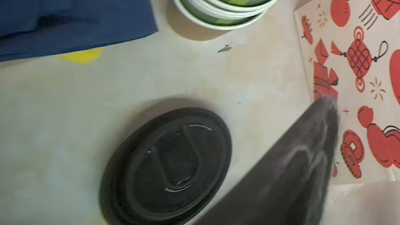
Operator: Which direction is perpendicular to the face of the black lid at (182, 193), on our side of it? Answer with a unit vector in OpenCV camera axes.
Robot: x=0.29, y=-0.10, z=-0.95
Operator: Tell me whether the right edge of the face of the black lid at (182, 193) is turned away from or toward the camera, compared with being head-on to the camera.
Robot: away from the camera
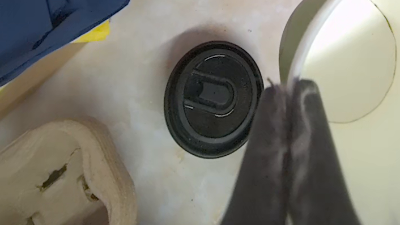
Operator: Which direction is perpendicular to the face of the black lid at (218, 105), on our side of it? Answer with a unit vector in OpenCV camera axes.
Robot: x=0.05, y=-0.09, z=-0.99
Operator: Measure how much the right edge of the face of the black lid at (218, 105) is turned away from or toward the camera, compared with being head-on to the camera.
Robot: 5 deg away from the camera
